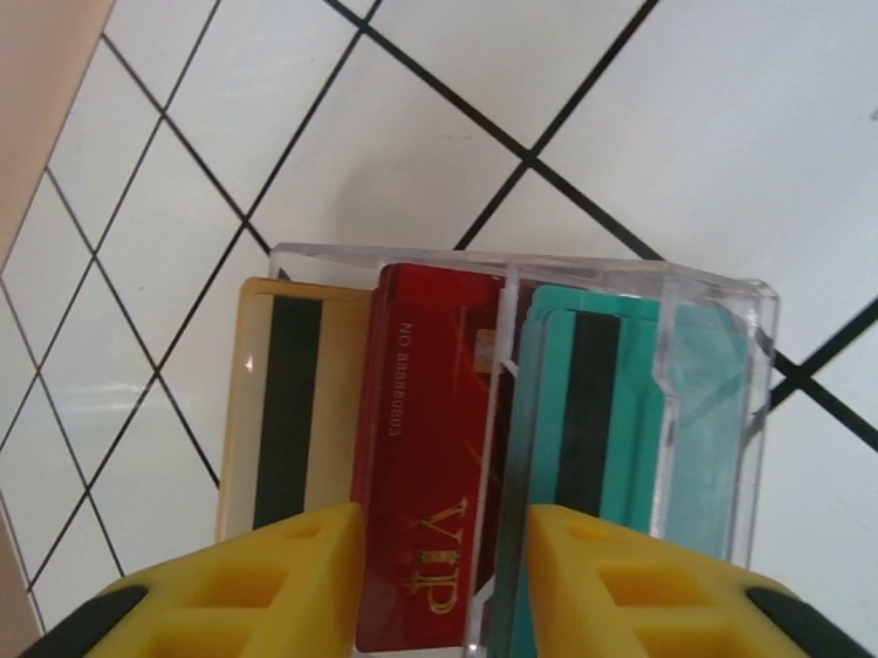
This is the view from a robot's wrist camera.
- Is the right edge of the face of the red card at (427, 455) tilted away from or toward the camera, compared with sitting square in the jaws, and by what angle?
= 2 deg away from the camera
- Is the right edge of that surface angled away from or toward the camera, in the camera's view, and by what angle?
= 1 deg away from the camera
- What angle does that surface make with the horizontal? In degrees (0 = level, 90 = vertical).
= 34 deg
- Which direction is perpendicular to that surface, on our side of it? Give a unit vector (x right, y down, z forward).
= x=0.03, y=-0.01, z=-1.00
